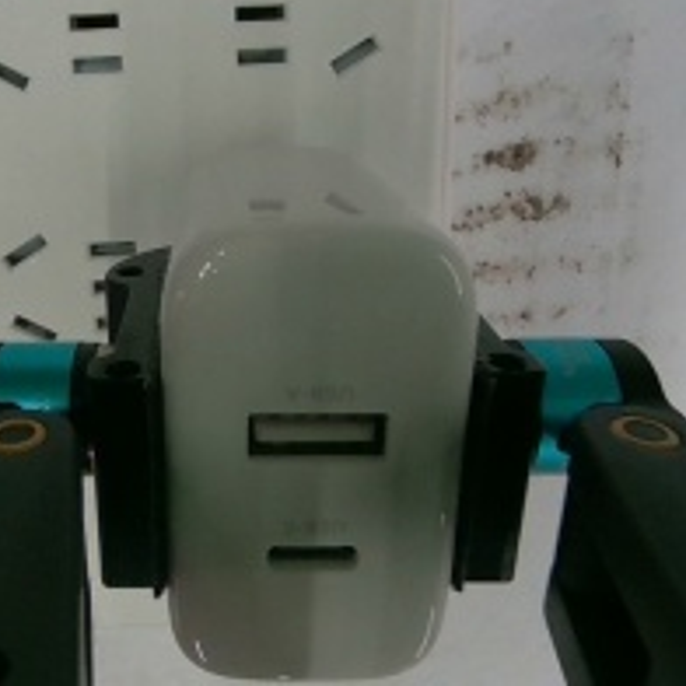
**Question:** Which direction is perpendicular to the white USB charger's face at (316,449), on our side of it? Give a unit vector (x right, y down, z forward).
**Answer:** (0.17, 0.41, -0.90)

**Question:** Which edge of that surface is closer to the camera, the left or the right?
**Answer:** Left

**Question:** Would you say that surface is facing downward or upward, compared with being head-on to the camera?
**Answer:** Down

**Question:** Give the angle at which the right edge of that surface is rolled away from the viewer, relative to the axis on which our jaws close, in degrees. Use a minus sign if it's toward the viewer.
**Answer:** 0

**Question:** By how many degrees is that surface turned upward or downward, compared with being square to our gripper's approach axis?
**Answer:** 0 degrees

